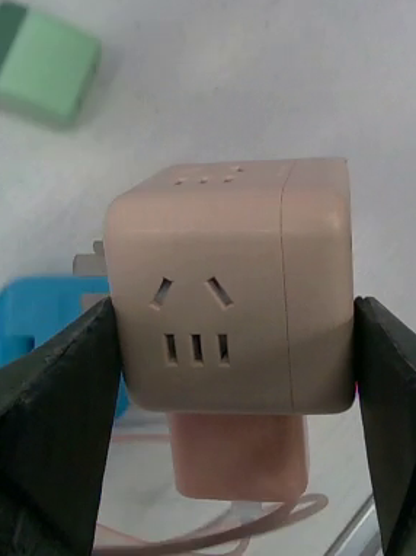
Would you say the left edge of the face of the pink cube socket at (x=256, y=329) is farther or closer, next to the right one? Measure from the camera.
farther
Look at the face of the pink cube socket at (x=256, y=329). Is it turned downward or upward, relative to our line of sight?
downward
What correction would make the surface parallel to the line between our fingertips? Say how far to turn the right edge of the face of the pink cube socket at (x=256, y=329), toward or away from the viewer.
turn it away from the viewer by 7°
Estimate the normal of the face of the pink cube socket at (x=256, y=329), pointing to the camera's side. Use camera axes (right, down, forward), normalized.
(-0.22, 0.27, -0.94)
